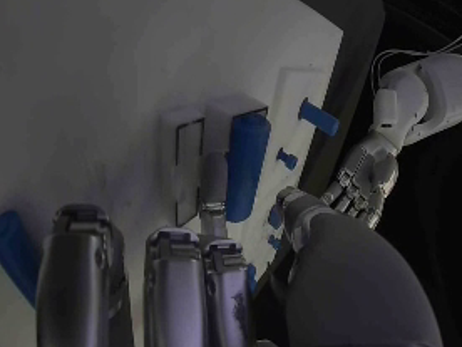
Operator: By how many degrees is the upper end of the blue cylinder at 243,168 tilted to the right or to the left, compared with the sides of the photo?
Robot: To the right by 7°.
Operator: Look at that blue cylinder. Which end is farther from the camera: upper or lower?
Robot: The lower end.
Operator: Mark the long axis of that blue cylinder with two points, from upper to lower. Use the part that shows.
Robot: 251,112 and 236,223
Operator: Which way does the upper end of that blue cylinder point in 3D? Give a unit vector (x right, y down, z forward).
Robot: (0.10, -0.84, -0.53)
